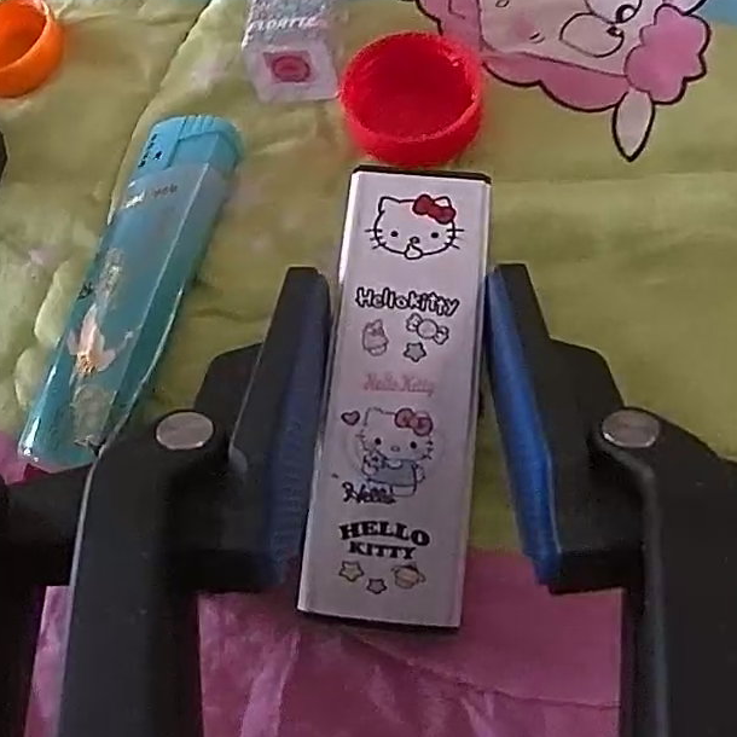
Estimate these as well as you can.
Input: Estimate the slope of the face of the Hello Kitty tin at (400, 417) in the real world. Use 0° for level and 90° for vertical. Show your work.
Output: Normal (right, down, forward): (-0.03, -0.14, -0.99)
Up: (-0.16, -0.33, -0.93)
Result: 14 deg
